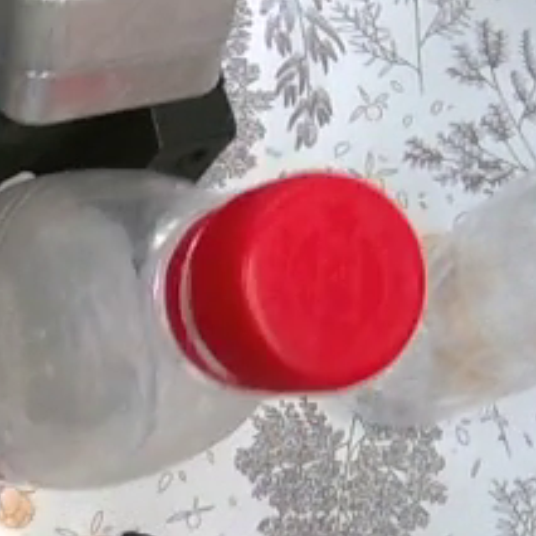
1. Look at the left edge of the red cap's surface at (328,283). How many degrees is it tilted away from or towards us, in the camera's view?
towards by 30°
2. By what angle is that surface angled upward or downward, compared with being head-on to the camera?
0°
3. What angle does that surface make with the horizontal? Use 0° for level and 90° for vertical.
20°
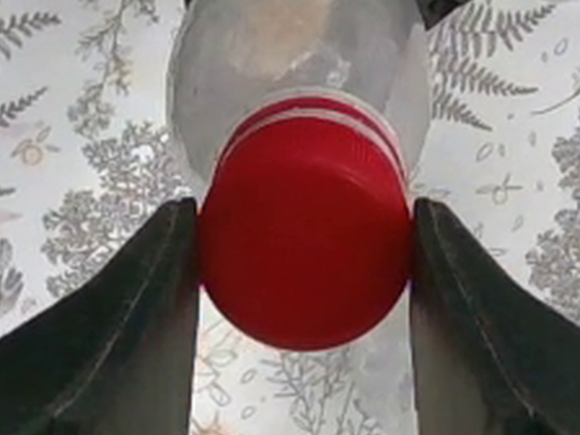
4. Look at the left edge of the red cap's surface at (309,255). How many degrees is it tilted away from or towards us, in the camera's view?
0°
